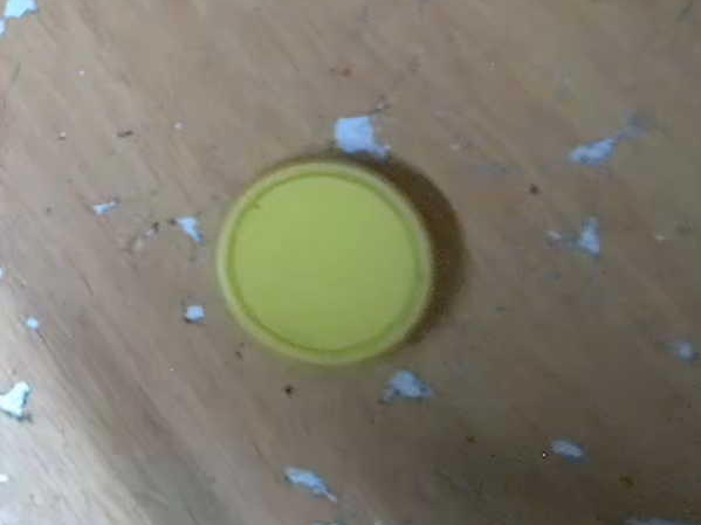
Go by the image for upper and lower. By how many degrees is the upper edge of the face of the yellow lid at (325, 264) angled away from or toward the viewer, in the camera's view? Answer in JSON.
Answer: {"direction": "toward", "degrees": 5}
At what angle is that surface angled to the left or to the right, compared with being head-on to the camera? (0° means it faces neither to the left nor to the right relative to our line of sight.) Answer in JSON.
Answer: {"direction": "right", "degrees": 8}
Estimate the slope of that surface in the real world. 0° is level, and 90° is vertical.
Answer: 3°.
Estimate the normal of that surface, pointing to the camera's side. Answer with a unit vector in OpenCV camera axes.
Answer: x=0.17, y=0.09, z=-0.98
